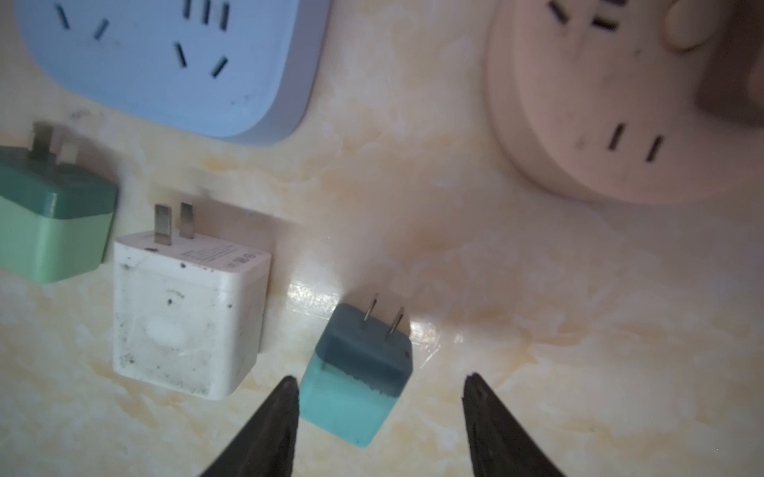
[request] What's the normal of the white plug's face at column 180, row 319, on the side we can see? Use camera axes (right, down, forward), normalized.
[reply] (-0.05, 0.20, -0.98)
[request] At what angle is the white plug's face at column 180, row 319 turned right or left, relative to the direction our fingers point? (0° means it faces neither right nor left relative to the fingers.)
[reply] Left by 4 degrees
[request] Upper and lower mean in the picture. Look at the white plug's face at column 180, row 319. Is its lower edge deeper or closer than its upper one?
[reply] Deeper
